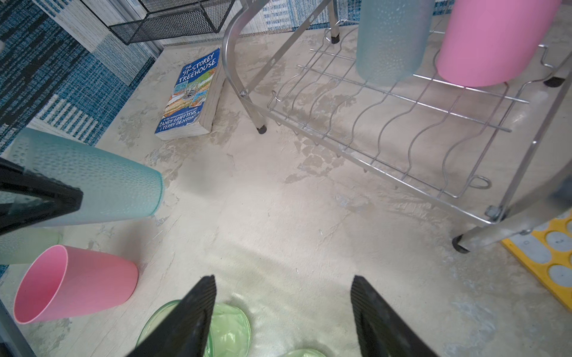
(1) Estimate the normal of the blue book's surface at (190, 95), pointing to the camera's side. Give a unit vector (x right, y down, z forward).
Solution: x=-0.40, y=-0.42, z=-0.82
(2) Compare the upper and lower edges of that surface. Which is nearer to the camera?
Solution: Lower.
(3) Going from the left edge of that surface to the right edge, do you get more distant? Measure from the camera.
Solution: No.
